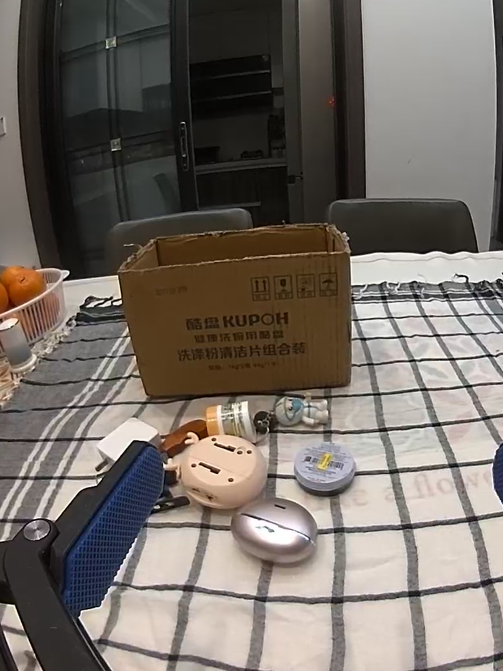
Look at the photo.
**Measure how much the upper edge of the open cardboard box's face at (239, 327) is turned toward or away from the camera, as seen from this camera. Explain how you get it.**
Normal (right, down, forward): x=-0.07, y=0.46, z=-0.88
Result: 27° toward

